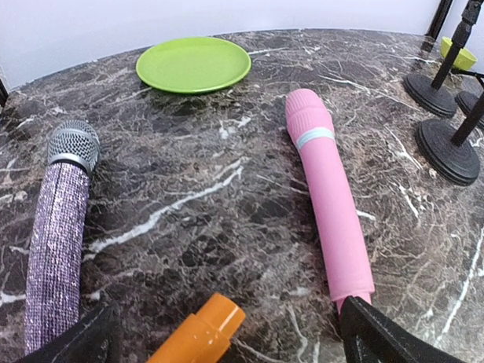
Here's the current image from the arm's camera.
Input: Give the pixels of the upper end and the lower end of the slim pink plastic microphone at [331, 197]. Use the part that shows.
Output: [298, 89] and [355, 308]
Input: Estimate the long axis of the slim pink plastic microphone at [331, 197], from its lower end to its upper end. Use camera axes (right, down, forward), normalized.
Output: [-0.09, -0.85, 0.51]
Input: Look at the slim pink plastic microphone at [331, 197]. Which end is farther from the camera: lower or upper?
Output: upper
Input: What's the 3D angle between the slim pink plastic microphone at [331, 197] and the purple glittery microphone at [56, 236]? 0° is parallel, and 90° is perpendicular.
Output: 5°
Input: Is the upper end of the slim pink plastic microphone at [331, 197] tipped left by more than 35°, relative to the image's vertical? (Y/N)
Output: N
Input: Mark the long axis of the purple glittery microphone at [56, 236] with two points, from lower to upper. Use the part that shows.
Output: [54, 356] and [78, 120]
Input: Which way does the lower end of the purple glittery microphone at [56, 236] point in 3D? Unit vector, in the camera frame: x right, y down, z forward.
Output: [0.15, 0.87, -0.47]
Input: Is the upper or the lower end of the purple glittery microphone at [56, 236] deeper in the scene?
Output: upper
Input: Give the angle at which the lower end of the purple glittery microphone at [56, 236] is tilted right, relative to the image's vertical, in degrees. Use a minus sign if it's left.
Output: -6
